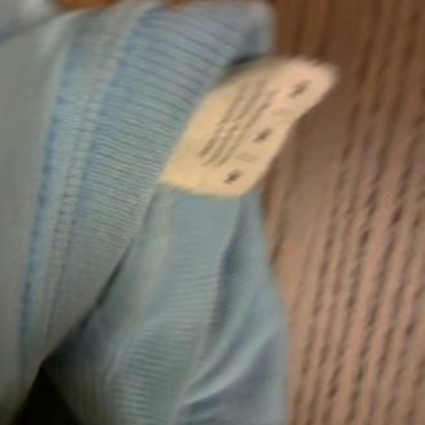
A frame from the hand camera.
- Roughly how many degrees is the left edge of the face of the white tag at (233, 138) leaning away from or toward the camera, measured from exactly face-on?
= Toward by 26°.
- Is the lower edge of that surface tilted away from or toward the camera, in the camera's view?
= Away.
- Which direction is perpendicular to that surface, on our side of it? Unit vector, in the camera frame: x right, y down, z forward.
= [0.38, 0.40, -0.84]
